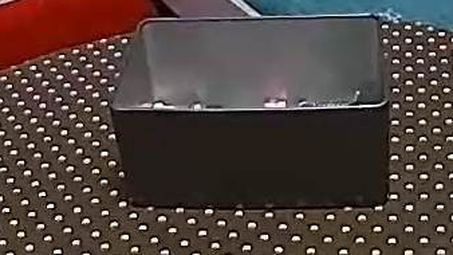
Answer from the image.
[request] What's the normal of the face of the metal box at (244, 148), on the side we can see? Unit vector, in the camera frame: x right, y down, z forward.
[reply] (-0.11, 0.60, -0.79)
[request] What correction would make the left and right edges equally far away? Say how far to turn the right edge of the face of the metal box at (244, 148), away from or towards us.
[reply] Turn it 7 degrees away from us.
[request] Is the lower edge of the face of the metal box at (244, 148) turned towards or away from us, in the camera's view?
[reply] Away from us.
